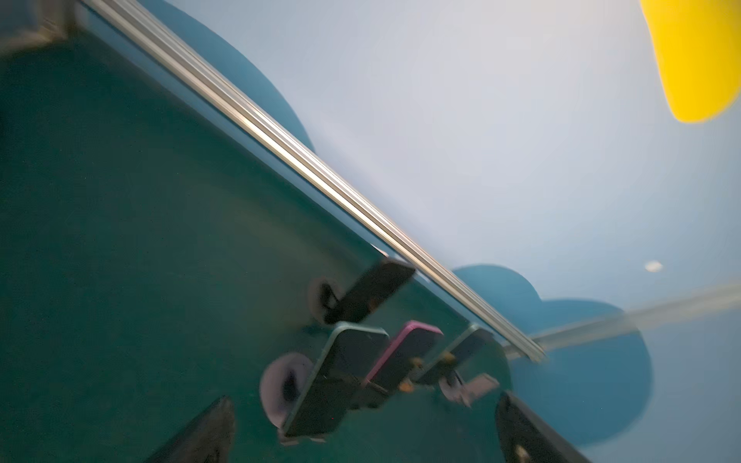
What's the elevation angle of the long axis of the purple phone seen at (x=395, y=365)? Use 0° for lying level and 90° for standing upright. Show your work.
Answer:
Ends: upper (x=432, y=321); lower (x=355, y=412)
Axis, lower to upper (right, down, forward): x=0.61, y=-0.78, z=-0.13
Up: x=0.66, y=-0.49, z=-0.57
Result: 59°.
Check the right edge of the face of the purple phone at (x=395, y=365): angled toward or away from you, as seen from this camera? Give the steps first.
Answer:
Normal (right, down, forward): x=0.40, y=0.44, z=-0.80
Result: Away.
